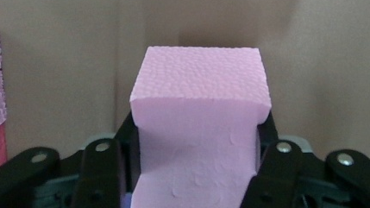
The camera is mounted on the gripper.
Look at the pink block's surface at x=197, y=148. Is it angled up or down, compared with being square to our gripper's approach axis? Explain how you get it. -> Normal (right, down, forward): x=-0.04, y=0.54, z=-0.84
Fingers: x=0.11, y=-0.37, z=0.92
Result: down
